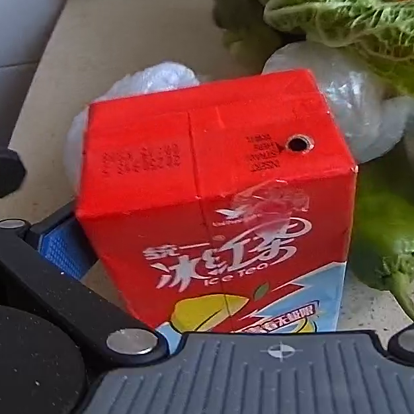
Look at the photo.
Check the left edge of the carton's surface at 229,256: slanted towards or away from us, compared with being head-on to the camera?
towards
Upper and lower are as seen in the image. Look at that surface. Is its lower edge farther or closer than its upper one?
farther
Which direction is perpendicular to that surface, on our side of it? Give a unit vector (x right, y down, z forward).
[0.13, 0.74, -0.66]
